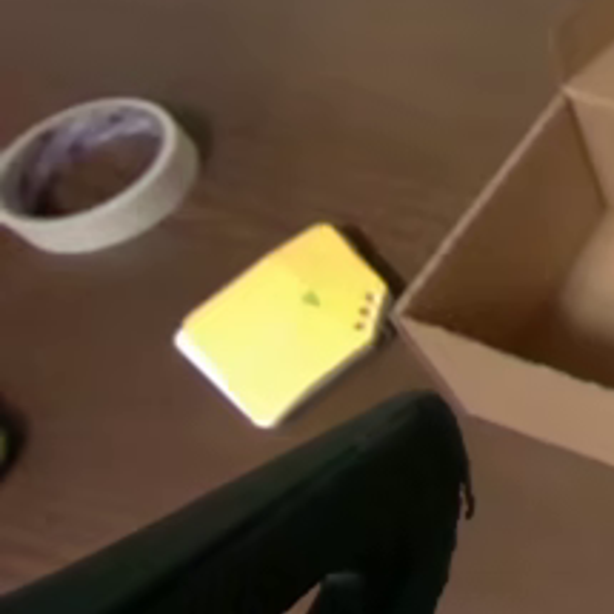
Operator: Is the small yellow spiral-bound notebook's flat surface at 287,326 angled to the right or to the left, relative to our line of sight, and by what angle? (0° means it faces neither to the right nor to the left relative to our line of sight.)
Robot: 29° left
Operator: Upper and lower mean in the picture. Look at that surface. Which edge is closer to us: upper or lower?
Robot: lower
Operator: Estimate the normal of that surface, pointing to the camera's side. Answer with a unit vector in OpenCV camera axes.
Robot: x=-0.43, y=-0.44, z=-0.79
